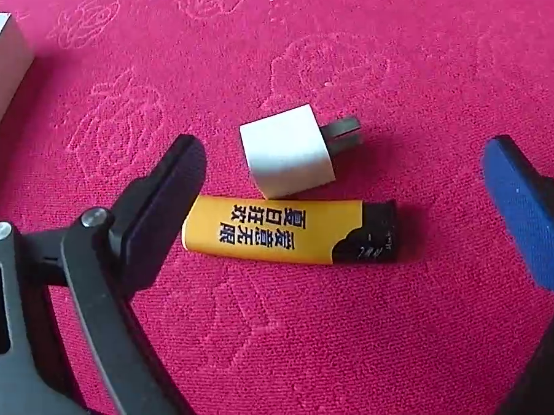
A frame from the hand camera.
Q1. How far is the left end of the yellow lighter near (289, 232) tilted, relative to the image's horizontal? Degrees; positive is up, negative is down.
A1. 3

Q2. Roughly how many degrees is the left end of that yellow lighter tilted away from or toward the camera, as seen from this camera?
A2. 14 degrees away

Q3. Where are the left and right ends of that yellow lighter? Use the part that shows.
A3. (182, 222) and (397, 232)

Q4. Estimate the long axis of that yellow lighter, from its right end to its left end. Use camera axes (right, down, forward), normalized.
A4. [-0.97, -0.03, 0.25]

